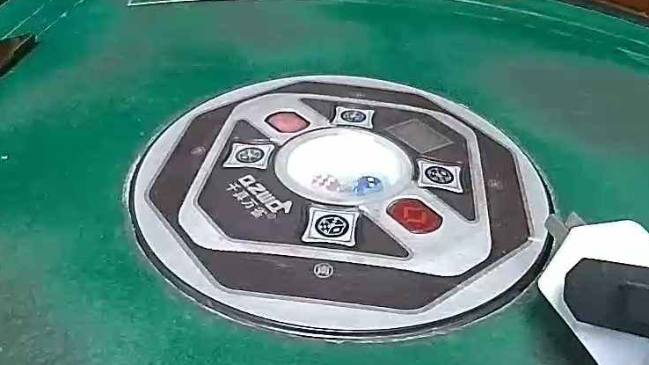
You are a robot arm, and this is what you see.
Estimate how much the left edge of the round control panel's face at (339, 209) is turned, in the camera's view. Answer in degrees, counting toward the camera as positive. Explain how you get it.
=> Normal (right, down, forward): x=0.04, y=-0.80, z=-0.60
Result: 5
